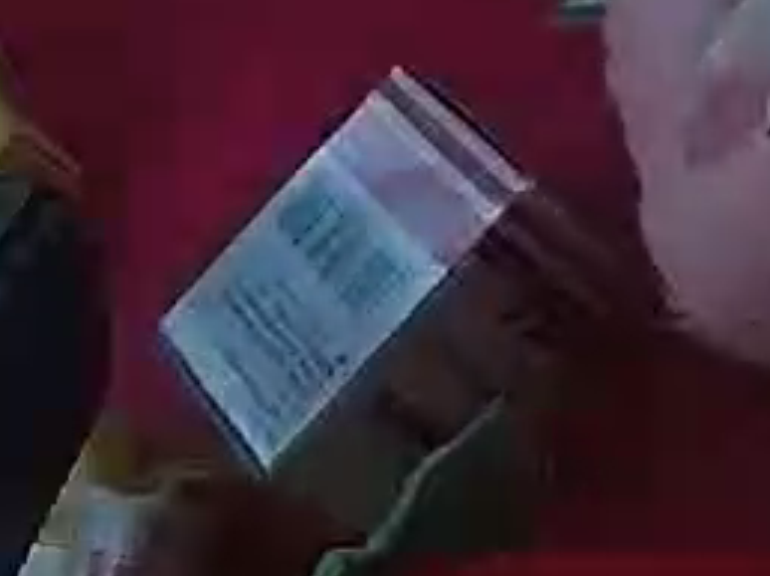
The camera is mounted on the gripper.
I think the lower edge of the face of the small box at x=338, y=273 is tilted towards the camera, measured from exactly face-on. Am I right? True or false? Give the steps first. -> Normal (right, down, forward): (-0.56, -0.42, -0.72)
Result: True
